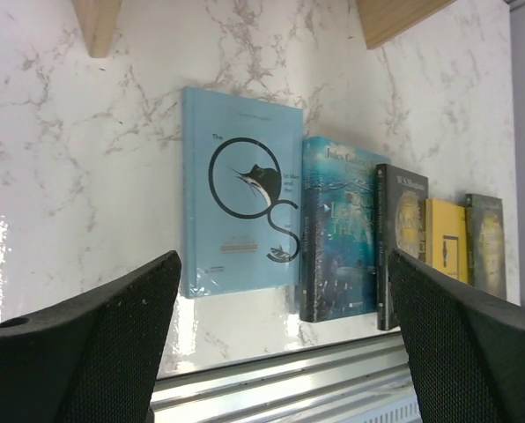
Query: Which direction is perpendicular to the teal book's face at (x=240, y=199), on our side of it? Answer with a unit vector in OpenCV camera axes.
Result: x=0.49, y=-0.06, z=-0.87
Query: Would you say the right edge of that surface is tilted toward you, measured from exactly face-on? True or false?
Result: false
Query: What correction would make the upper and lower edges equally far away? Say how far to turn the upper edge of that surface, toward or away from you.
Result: turn it 6° toward me
